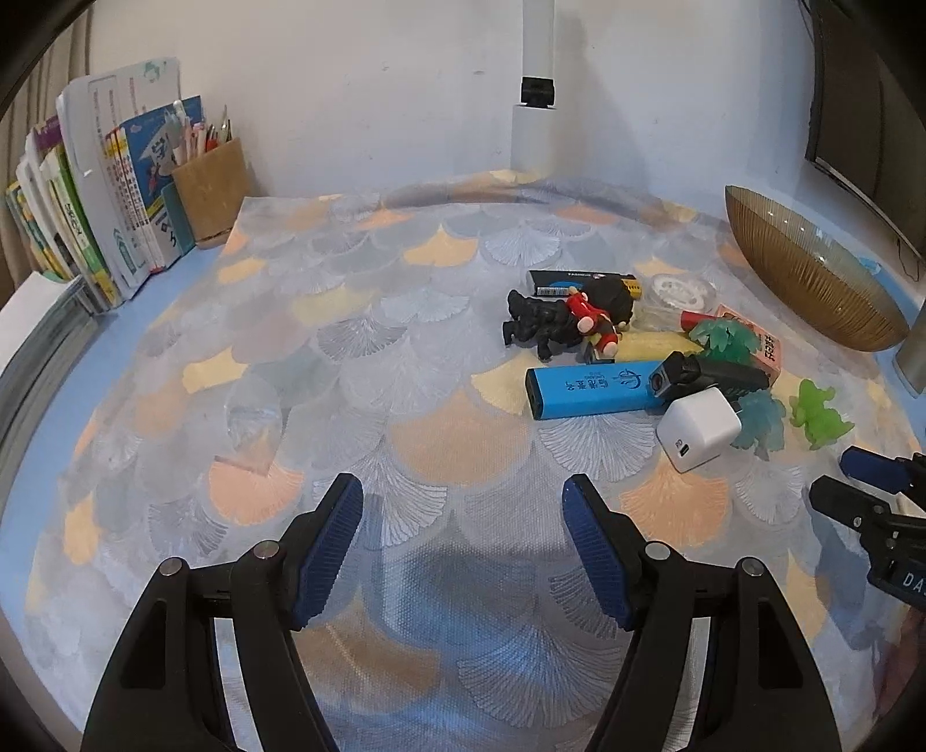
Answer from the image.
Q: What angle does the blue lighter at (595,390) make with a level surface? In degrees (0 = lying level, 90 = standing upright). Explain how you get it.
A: Ends: right (663,380); left (526,399)
Axis, left to right (right, down, forward): x=0.99, y=-0.11, z=0.07
Up: x=-0.02, y=-0.69, z=-0.73
Result: 1 deg.
